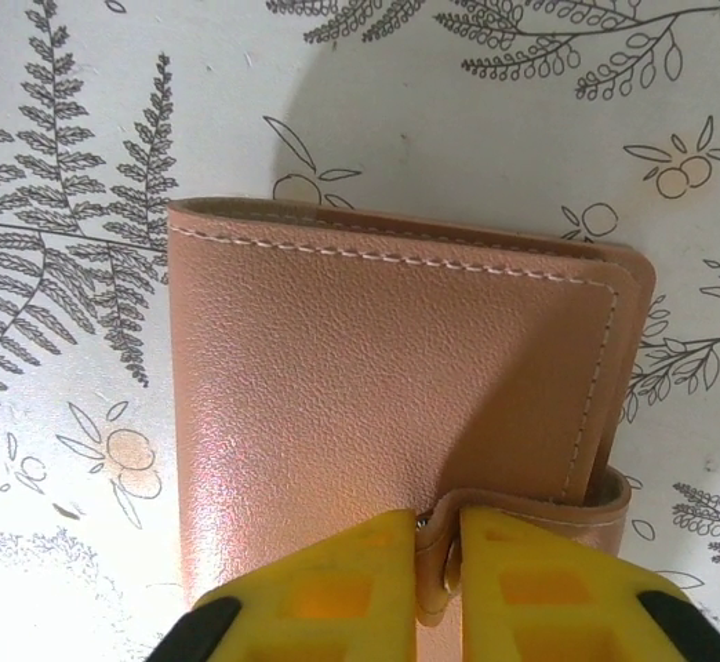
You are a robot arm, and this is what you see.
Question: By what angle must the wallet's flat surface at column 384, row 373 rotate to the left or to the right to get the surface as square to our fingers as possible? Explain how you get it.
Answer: Normal (right, down, forward): x=-0.18, y=0.32, z=-0.93
Fingers: x=0.11, y=-0.42, z=0.90
Result: turn it right by 4°

